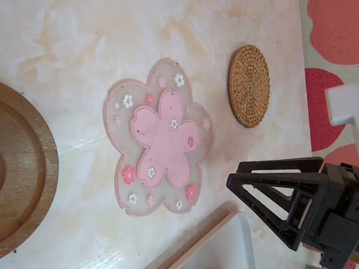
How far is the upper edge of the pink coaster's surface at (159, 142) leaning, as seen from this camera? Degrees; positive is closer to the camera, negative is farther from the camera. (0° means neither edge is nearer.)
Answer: -2
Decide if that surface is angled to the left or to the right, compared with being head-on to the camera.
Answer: Right.
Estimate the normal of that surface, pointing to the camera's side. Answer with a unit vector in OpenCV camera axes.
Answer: (0.75, -0.04, -0.66)
